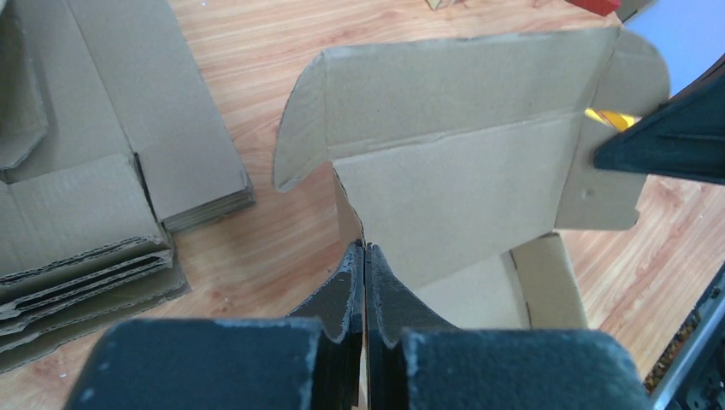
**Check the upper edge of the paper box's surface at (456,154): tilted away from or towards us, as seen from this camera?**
towards

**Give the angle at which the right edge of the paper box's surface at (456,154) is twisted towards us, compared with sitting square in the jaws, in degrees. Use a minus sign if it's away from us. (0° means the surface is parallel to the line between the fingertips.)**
-26

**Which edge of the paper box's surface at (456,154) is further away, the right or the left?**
right

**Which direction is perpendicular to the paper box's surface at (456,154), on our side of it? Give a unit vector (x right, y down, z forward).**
x=0.42, y=0.44, z=-0.79

